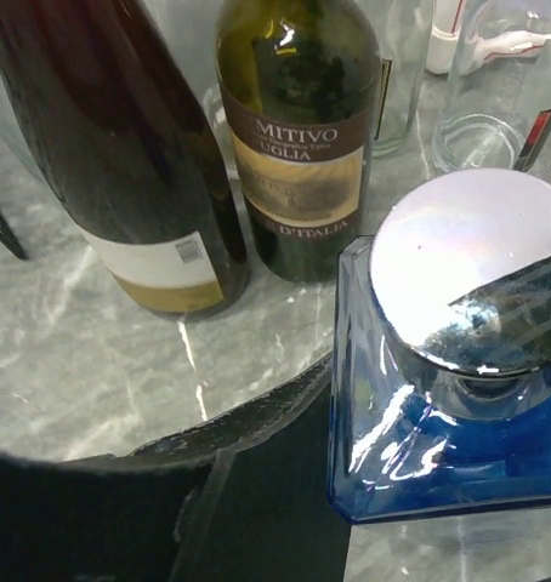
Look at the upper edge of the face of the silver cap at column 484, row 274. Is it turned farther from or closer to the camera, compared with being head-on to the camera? Farther from the camera.
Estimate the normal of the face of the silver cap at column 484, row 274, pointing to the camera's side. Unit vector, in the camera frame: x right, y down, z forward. (-0.25, -0.45, -0.86)
